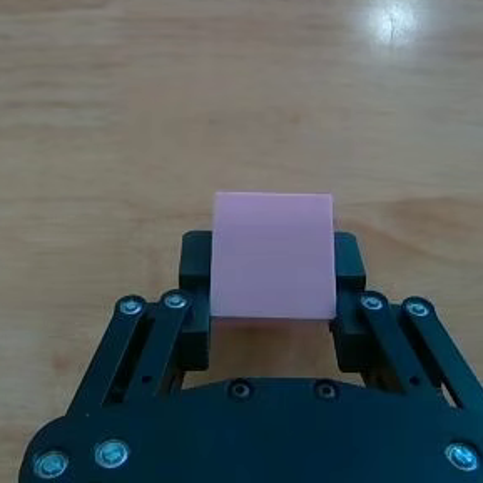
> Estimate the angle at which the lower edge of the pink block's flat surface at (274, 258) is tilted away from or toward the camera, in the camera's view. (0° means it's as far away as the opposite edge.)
15° toward the camera
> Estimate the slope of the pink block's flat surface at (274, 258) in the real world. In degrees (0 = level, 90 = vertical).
5°
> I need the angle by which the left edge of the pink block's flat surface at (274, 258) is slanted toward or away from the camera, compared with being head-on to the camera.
3° toward the camera
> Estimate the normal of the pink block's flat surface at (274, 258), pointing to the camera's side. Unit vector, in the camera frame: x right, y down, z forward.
(0.00, -0.28, -0.96)
